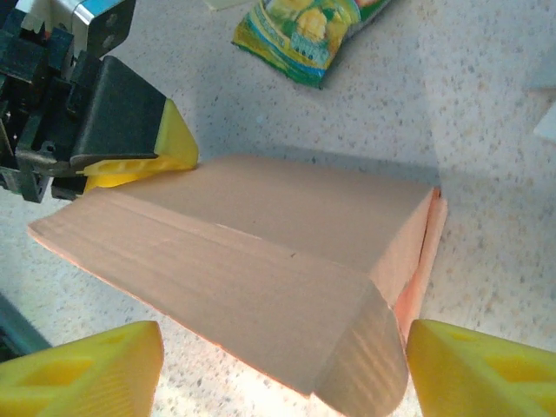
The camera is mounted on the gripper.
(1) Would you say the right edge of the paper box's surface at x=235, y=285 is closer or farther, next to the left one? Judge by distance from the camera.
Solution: closer
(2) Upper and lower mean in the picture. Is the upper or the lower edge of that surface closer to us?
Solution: the lower edge
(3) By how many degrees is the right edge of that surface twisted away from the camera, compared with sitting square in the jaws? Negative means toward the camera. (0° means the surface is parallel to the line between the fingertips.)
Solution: -6
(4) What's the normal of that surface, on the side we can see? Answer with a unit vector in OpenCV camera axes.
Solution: (-0.13, -0.83, -0.54)
